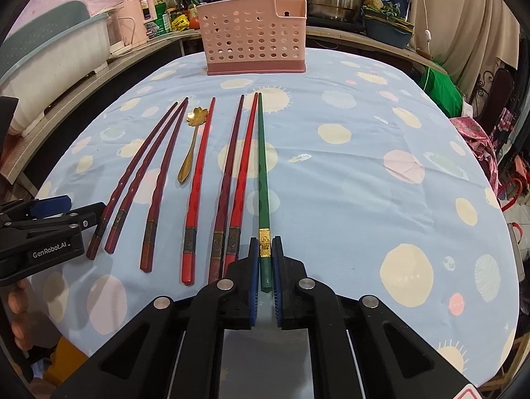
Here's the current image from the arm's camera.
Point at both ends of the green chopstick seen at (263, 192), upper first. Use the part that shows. (259, 93) and (267, 292)
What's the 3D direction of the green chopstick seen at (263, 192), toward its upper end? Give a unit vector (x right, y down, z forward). [-0.03, -0.79, 0.61]
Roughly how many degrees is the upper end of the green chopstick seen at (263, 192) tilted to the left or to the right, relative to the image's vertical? 2 degrees to the left
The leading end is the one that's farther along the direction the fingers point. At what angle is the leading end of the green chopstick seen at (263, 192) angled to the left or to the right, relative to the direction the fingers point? 3 degrees to the left
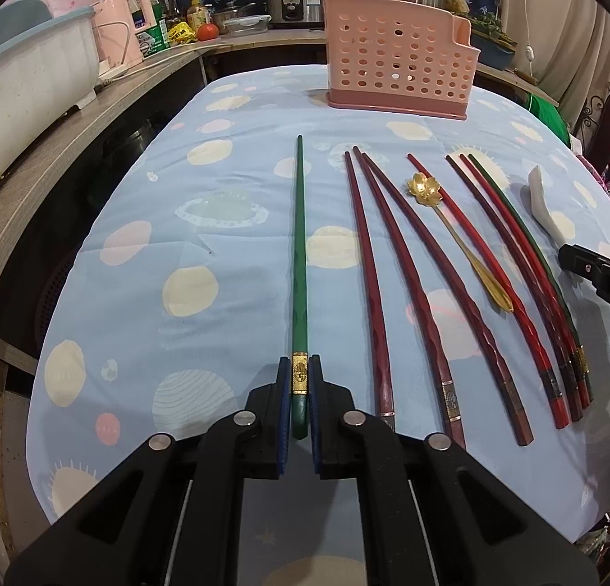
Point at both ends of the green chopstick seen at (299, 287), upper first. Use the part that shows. (299, 135) and (299, 439)
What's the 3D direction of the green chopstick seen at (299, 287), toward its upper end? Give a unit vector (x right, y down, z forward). [-0.01, -0.86, 0.51]
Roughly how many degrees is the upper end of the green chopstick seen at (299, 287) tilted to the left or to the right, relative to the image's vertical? 0 degrees
